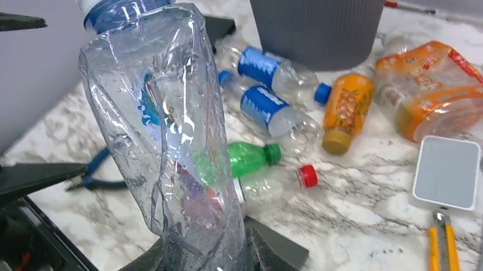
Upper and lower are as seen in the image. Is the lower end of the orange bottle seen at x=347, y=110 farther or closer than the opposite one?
closer
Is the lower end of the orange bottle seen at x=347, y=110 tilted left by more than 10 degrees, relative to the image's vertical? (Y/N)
Y
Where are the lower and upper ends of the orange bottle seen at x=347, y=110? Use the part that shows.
x=331, y=153 and x=365, y=62
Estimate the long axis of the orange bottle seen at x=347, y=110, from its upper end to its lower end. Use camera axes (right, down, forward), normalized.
(-0.38, 0.88, -0.30)
